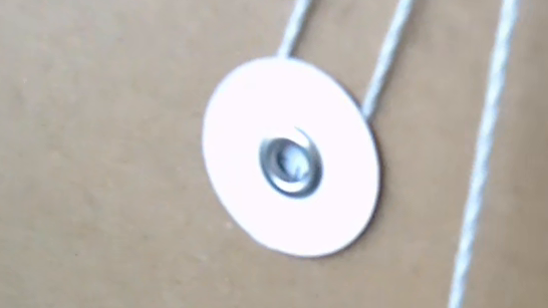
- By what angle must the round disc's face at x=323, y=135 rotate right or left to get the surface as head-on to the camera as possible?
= turn it right by 28 deg
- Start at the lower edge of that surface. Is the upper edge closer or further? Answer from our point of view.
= closer
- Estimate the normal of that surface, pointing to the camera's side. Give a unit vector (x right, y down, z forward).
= x=-0.51, y=0.29, z=-0.81
